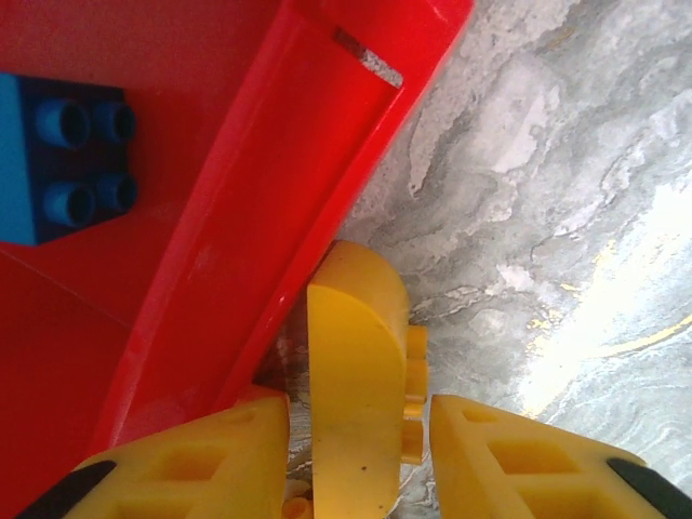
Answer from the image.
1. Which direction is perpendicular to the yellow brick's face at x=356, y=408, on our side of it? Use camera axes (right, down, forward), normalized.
x=-0.17, y=0.30, z=-0.94
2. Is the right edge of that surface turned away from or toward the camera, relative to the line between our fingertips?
Toward.
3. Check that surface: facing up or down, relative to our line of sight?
Down.
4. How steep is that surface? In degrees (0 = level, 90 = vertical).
1 degree.
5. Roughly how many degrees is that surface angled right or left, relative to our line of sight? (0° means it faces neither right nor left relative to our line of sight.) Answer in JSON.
{"direction": "left", "degrees": 11}
